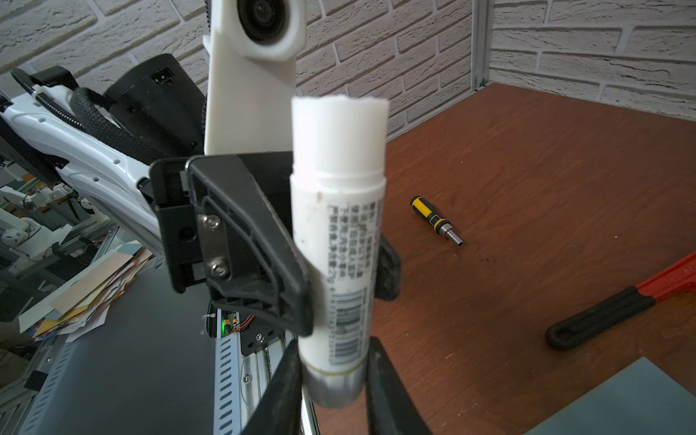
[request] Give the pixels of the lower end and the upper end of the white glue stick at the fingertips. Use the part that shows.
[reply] x=344, y=406 and x=334, y=95
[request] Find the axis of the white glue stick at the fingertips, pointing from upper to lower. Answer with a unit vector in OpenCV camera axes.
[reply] [0.02, 0.94, 0.35]
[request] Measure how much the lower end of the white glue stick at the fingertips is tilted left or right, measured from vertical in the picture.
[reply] Right by 2°.
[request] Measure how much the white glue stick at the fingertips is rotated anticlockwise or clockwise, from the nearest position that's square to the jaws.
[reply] Anticlockwise by 2°.
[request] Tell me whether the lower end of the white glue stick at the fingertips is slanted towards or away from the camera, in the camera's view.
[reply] Away.
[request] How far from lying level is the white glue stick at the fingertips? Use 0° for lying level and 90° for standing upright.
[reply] 62°.
